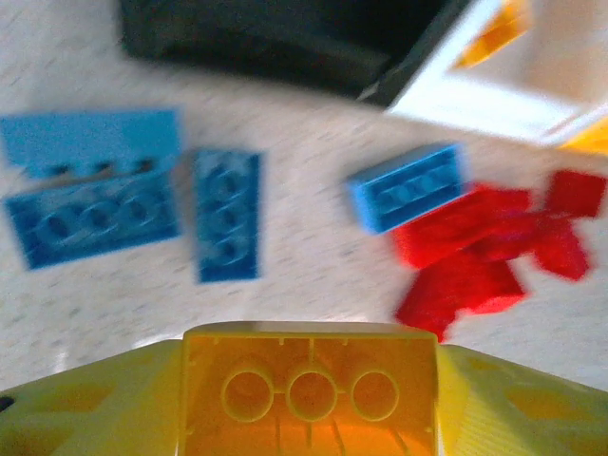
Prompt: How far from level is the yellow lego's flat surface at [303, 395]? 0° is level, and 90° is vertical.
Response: 25 deg

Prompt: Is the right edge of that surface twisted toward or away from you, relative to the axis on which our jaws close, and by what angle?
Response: 5 deg away

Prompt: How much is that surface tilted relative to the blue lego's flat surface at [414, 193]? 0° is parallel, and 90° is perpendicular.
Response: 18 deg

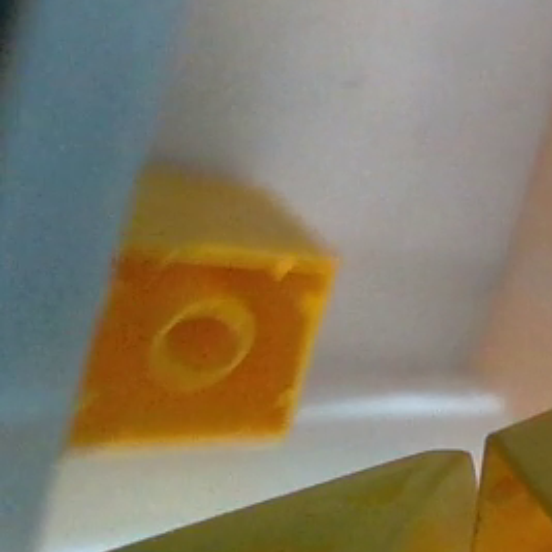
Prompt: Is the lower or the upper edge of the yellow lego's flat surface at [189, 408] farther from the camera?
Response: Lower

